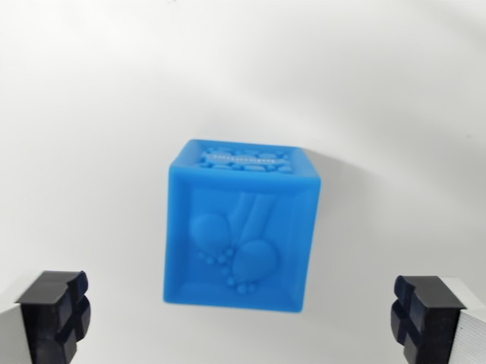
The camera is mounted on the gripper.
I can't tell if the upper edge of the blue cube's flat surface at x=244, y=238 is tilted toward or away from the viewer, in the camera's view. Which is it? toward
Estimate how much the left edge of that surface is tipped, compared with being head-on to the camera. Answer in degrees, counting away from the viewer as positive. -1
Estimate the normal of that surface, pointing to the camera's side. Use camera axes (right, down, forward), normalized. (0.01, 0.22, -0.97)
